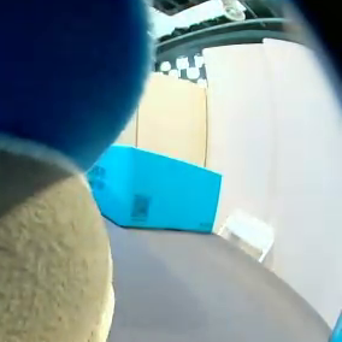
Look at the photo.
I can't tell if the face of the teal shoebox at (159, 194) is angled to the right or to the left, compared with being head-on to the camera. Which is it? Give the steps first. Normal (right, down, forward): x=0.67, y=0.18, z=-0.72
Result: Right.
